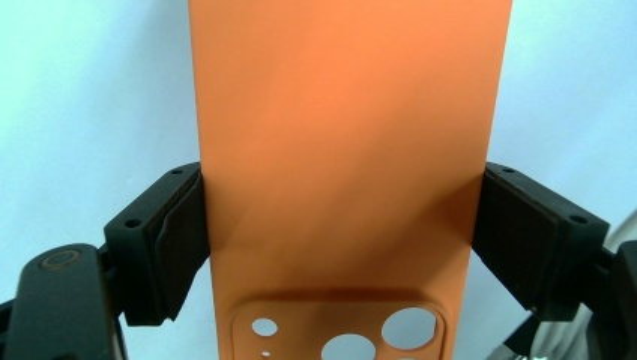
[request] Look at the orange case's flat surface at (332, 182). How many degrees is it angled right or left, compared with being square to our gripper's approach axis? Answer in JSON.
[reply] {"direction": "right", "degrees": 1}
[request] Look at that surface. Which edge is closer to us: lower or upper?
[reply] upper
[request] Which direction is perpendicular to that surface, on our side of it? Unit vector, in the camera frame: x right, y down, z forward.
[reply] [0.01, 0.26, -0.97]
